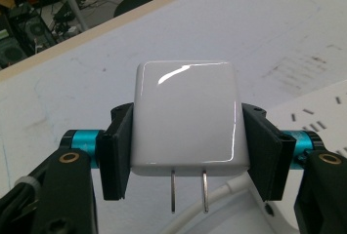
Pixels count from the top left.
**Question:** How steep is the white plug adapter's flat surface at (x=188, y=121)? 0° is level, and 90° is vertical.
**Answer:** 16°

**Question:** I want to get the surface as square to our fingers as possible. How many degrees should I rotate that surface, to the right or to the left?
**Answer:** turn it 3° to the right

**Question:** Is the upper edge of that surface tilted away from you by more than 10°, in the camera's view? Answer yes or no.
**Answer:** yes

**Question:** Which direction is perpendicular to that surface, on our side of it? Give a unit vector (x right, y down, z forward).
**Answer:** (-0.02, -0.38, -0.92)

